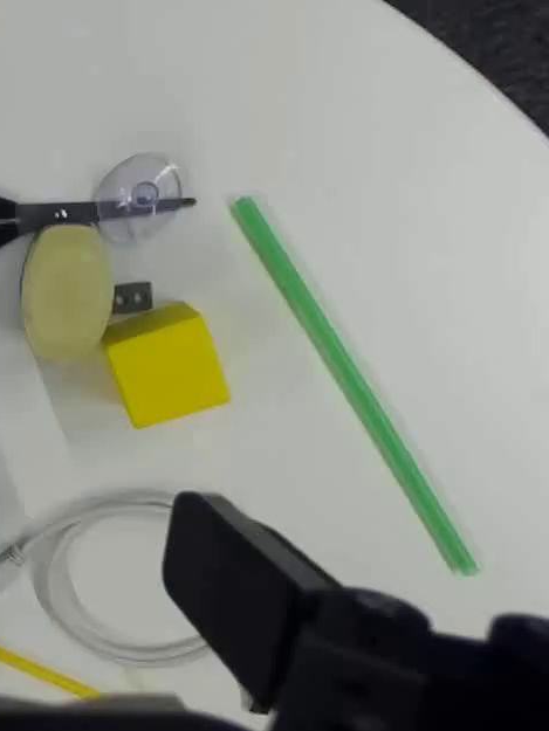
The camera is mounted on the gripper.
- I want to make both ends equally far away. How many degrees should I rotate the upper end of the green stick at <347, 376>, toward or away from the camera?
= Turn it away from the camera by 24 degrees
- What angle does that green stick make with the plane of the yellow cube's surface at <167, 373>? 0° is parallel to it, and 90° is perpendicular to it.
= 1 degree
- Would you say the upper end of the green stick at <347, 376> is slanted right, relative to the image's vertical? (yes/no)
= No
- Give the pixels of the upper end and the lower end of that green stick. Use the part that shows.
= <238, 199> and <470, 575>
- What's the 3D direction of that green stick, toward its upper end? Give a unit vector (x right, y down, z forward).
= (-0.45, -0.82, -0.35)
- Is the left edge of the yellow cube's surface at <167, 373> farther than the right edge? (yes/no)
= No
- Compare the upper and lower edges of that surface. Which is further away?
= Lower
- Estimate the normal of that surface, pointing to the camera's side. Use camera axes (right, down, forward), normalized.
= (0.26, 0.23, -0.94)
